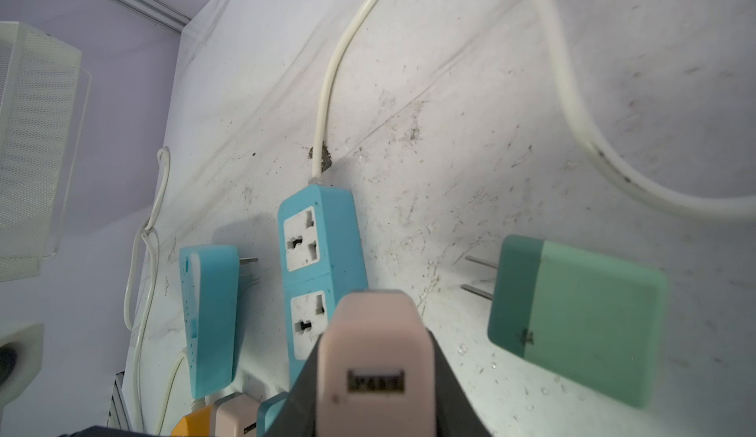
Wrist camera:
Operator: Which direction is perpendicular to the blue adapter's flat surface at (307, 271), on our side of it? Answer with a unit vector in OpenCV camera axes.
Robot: (-0.60, -0.07, -0.79)
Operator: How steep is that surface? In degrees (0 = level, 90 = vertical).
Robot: 1 degree
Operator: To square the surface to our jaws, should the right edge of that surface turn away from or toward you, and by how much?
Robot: Turn it away from me by 39 degrees
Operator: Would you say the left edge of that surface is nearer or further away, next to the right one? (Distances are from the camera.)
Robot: Further away
